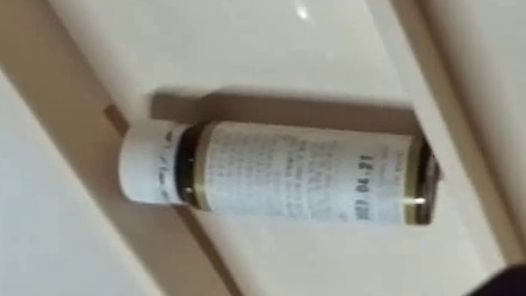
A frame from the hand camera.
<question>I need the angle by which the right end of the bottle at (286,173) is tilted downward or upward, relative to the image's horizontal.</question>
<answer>Downward by 5 degrees</answer>
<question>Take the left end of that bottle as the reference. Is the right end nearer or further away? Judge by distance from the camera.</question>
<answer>Nearer</answer>
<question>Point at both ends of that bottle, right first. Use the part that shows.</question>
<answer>(437,186) and (119,158)</answer>
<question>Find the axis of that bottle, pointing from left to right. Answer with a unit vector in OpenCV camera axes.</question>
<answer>(0.96, 0.09, -0.28)</answer>
